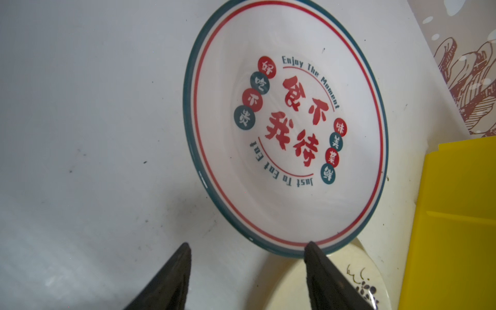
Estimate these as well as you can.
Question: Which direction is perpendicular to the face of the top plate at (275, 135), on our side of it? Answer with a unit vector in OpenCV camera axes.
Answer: (0.40, -0.10, -0.91)

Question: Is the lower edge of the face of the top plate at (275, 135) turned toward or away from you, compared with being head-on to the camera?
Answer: Toward.

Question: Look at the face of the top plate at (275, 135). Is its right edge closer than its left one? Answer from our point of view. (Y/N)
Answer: N

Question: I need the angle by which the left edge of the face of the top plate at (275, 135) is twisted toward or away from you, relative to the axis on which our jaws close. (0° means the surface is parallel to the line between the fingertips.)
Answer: 23 degrees toward.

